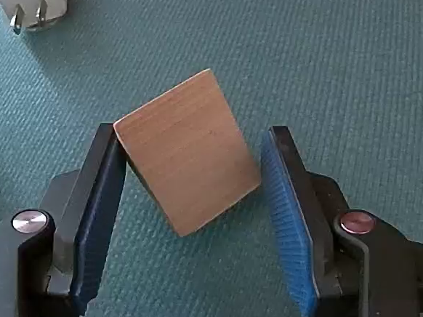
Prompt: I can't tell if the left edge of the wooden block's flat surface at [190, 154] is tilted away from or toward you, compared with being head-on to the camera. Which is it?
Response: Toward.

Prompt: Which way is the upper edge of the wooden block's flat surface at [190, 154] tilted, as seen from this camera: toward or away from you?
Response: Toward.

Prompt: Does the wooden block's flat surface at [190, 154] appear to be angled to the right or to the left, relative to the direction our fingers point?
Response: Right.

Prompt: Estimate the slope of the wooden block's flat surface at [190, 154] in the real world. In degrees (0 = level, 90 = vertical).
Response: 47°.

